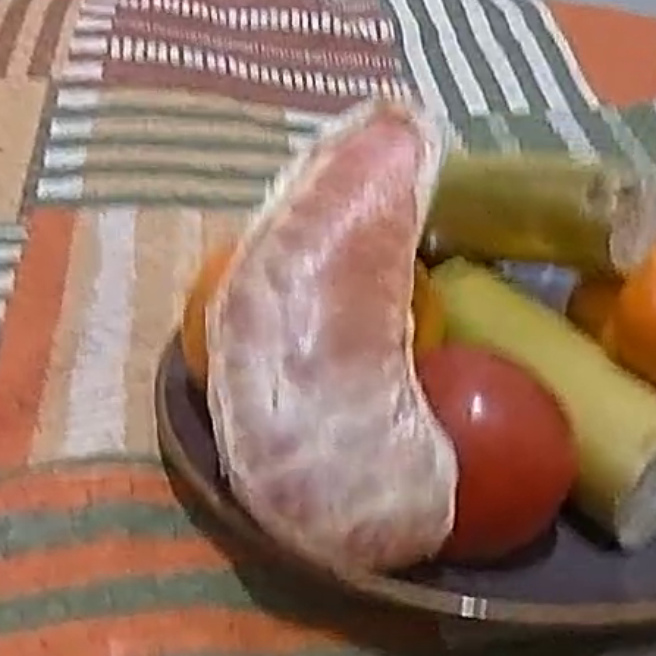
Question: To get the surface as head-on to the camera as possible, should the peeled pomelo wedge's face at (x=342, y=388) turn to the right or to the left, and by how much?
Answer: turn it left by 6°

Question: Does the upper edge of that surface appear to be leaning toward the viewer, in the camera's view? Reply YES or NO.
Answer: NO

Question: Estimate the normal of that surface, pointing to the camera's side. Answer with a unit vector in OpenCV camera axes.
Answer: [0.09, -0.25, -0.96]

